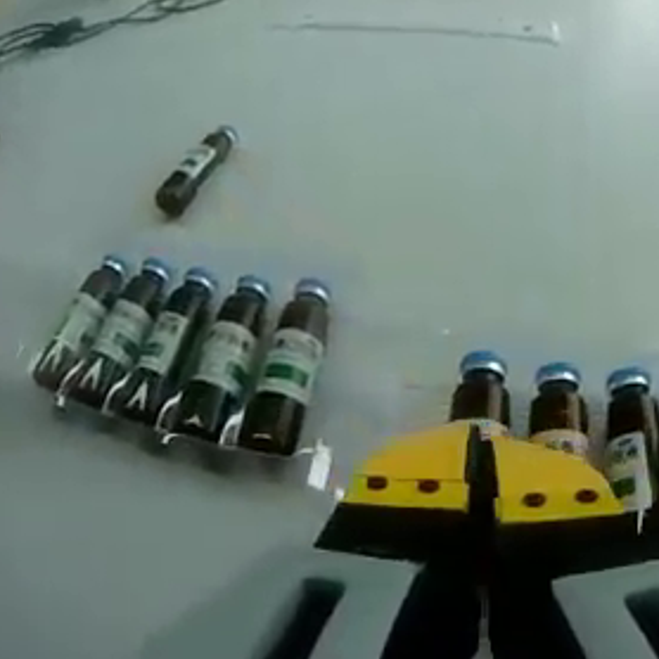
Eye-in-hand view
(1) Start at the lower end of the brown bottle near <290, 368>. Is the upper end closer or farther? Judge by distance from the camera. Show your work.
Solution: Ends: upper <320, 282>; lower <264, 455>
Axis, lower to upper (right, down, forward): (0.25, -0.77, 0.59)
Result: farther
